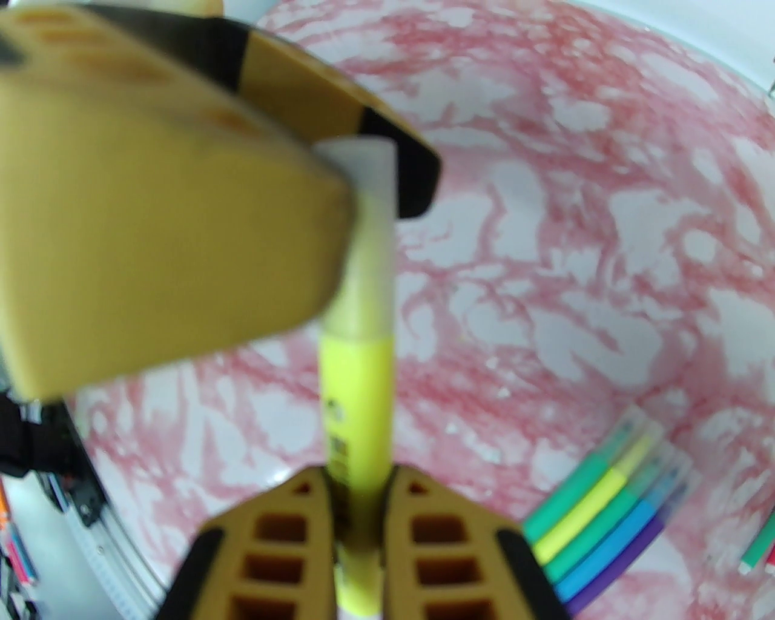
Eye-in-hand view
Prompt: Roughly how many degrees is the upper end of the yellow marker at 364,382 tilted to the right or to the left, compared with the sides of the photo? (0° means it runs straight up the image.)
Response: 2° right

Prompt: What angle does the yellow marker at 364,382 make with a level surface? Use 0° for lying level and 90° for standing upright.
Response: 27°

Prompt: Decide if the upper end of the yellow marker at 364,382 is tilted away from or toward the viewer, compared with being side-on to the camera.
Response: toward

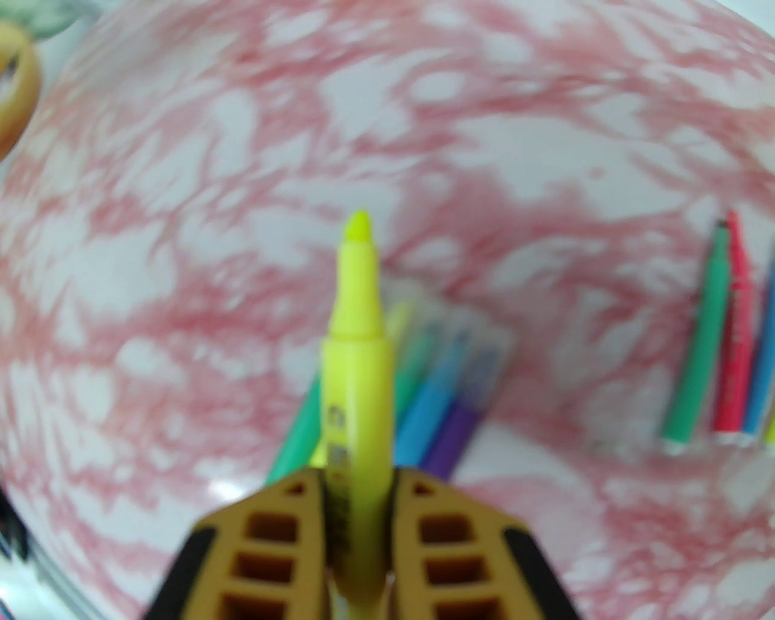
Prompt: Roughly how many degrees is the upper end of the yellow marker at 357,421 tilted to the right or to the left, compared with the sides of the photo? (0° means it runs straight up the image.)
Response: 1° left

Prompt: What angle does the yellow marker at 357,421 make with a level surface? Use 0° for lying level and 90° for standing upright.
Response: 12°

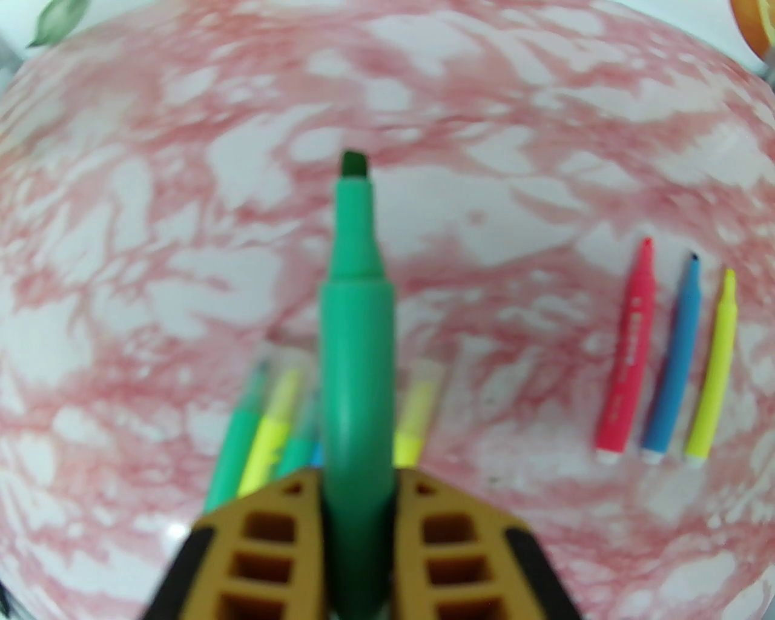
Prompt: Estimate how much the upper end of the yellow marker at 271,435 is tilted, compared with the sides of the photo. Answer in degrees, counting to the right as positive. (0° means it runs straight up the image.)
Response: 19

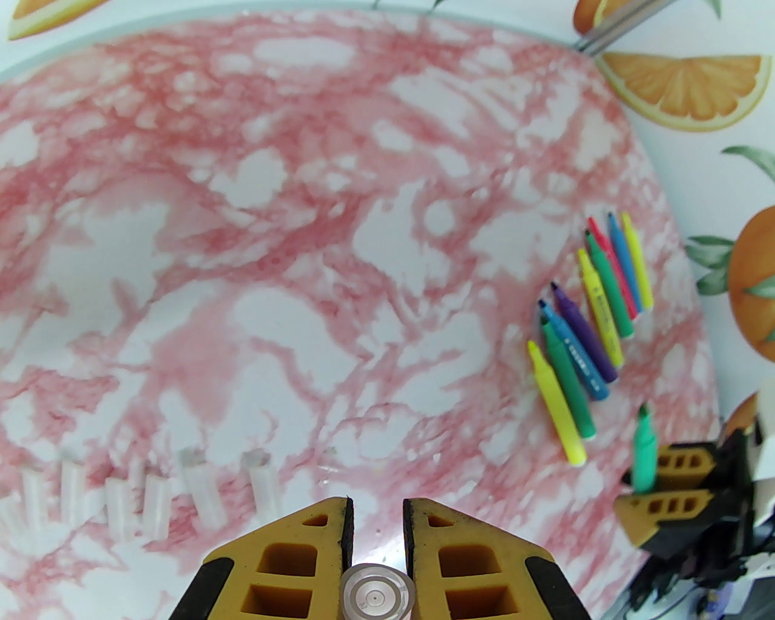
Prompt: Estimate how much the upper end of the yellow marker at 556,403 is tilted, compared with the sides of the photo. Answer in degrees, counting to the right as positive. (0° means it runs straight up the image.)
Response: -22

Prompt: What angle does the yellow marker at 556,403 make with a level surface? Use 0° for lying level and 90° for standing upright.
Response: 2°

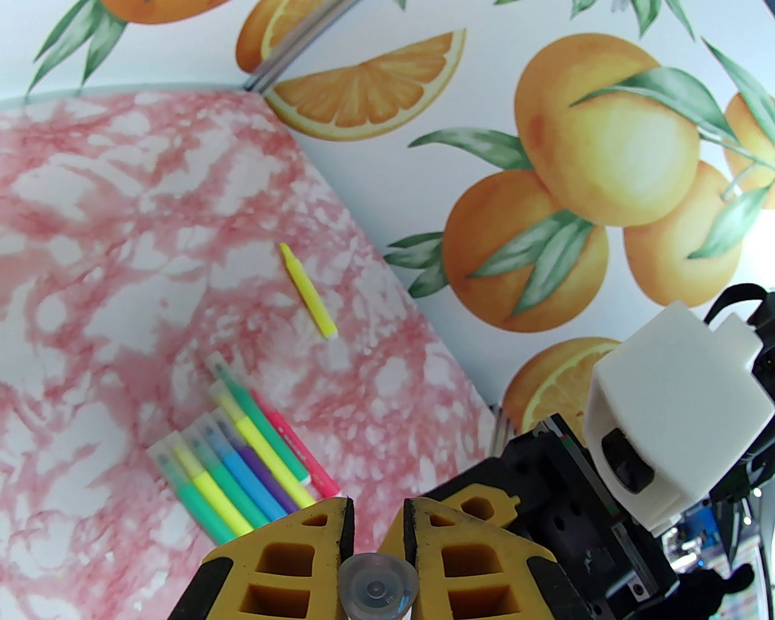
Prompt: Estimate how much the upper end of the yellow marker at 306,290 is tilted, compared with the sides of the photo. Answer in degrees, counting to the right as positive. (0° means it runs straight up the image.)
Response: -28

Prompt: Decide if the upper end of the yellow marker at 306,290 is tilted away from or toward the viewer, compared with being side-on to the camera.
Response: away

